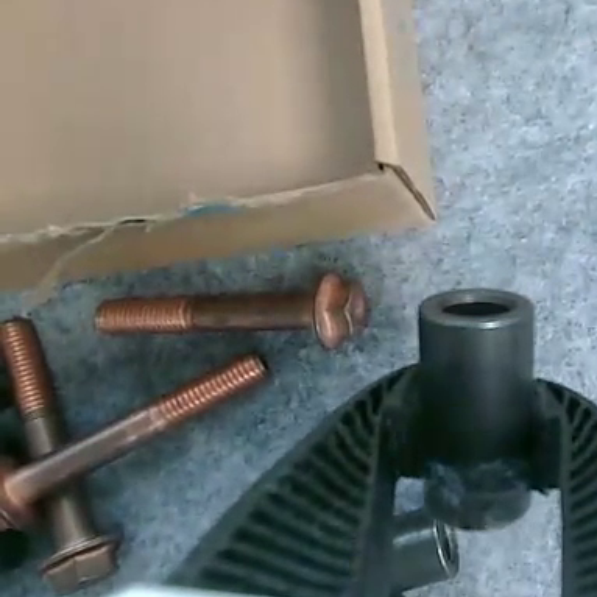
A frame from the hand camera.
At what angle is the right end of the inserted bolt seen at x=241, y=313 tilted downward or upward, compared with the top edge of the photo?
Upward by 2°

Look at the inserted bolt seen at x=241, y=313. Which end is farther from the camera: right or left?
The left end

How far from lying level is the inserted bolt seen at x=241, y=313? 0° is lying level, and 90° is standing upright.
7°

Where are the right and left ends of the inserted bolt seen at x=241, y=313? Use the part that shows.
x=368, y=309 and x=95, y=319

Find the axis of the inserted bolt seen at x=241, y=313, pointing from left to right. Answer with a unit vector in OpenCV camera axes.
[0.89, -0.03, -0.46]

